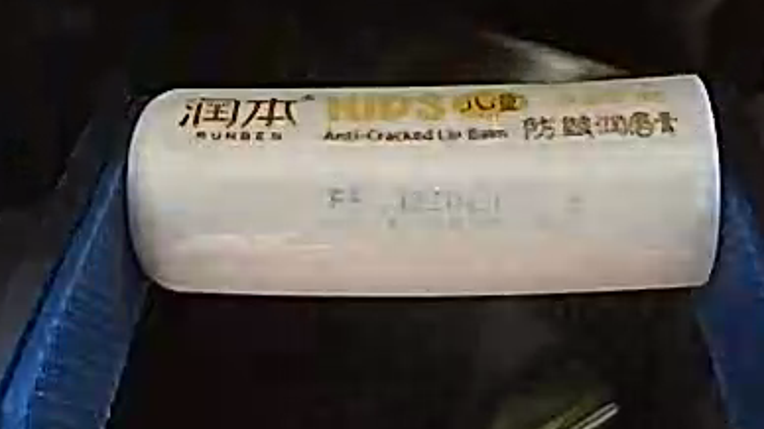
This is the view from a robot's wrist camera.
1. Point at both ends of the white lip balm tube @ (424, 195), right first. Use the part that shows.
(720, 187) and (128, 188)
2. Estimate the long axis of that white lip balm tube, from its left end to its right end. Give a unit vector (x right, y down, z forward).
x=1.00, y=0.01, z=-0.07
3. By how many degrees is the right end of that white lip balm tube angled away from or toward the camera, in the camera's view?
2 degrees toward the camera
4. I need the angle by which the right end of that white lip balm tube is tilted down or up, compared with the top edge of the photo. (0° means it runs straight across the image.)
0 degrees
